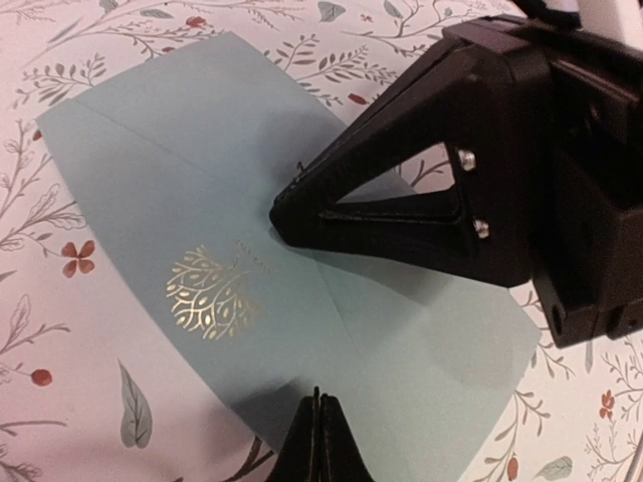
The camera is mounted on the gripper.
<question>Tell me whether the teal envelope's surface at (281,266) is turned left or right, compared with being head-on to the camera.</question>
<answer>Right.</answer>
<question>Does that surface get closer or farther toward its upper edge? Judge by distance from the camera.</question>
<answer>Farther.</answer>
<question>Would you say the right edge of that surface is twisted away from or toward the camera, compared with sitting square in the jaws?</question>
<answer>Away.</answer>
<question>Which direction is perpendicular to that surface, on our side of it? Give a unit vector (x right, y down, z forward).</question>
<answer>x=0.27, y=-0.39, z=-0.88</answer>
